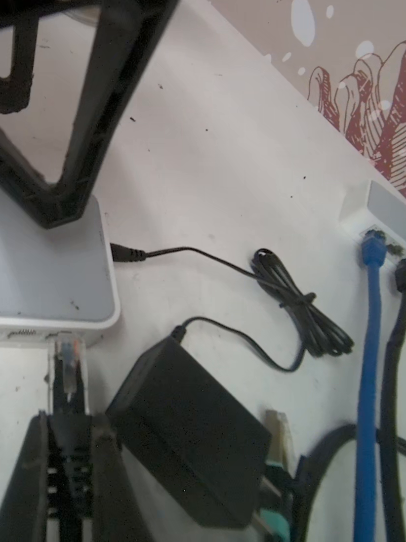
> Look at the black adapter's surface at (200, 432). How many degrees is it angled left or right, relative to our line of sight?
38 degrees right
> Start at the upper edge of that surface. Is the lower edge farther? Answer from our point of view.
no
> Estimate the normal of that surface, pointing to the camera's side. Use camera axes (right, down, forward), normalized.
[0.60, -0.48, -0.63]
